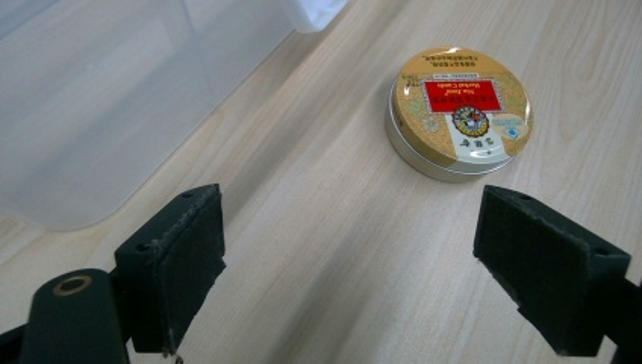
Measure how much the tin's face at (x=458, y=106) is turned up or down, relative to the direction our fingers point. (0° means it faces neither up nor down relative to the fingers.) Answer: 41° up
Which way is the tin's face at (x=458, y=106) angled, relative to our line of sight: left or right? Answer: Right
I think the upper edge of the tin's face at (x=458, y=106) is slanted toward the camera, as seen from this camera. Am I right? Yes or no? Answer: No
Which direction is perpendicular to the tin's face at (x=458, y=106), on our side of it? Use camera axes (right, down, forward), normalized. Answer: x=0.09, y=-0.38, z=-0.92
